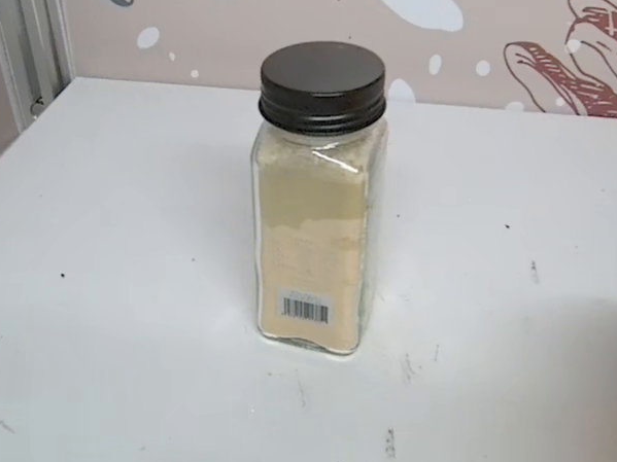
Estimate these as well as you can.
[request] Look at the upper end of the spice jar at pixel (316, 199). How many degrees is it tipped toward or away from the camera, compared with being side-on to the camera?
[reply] toward by 33°
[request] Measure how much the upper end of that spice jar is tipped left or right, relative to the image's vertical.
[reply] right by 2°
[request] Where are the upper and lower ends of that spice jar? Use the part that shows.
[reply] (323, 41) and (310, 352)
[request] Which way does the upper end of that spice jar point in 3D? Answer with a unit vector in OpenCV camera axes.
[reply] [0.03, -0.83, -0.56]
